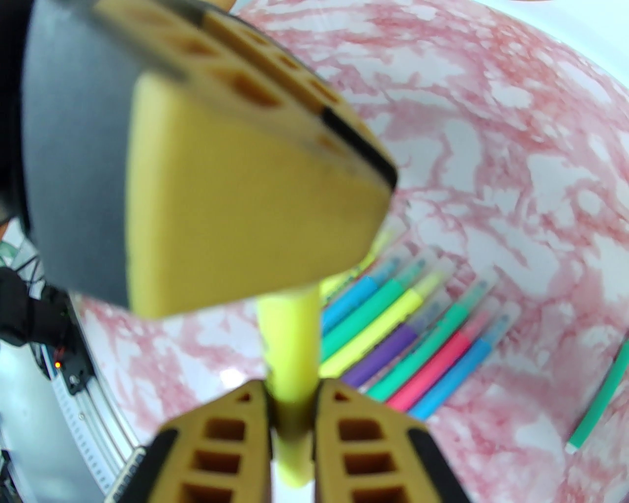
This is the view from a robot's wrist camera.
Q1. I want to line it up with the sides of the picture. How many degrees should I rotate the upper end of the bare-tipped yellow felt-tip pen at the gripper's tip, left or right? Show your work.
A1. Ends: upper (x=287, y=286); lower (x=298, y=486)
Result: Turn it 3 deg right

